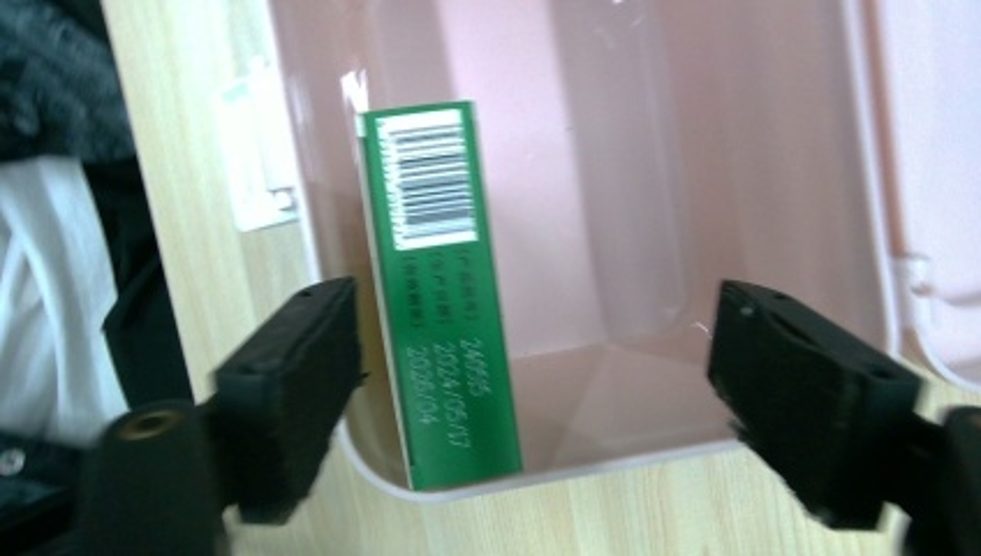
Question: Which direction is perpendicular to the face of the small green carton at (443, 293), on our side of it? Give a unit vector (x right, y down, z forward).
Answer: [0.04, 0.10, -0.99]

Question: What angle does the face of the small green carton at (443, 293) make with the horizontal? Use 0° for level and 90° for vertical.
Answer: 3°

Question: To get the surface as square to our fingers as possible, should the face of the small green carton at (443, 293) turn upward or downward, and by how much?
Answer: Turn it 13° down

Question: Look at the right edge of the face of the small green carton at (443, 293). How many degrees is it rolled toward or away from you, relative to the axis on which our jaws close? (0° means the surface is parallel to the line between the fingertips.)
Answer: 2° away

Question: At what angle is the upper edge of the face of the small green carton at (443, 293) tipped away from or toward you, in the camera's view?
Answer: 7° toward

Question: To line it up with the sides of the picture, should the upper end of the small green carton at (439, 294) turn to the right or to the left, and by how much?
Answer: Turn it 9° right

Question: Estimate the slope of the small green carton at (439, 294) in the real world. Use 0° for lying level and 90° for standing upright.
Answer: 2°

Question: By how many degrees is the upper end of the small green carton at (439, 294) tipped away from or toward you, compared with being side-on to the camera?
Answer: 8° toward

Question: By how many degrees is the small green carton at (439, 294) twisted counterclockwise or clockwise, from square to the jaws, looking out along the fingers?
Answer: 8° CCW

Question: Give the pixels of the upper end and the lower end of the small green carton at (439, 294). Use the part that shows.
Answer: (411, 107) and (468, 483)

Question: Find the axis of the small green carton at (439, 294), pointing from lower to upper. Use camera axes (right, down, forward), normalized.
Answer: [-0.14, -0.99, -0.10]

